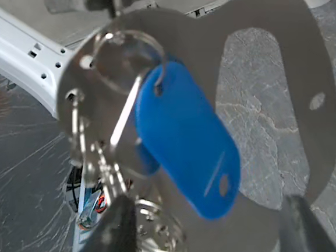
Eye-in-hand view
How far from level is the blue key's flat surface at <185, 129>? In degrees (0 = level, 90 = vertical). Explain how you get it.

Normal (right, down, forward): x=0.37, y=0.08, z=-0.93
Up: x=-0.38, y=-0.56, z=-0.74
Result: 60°

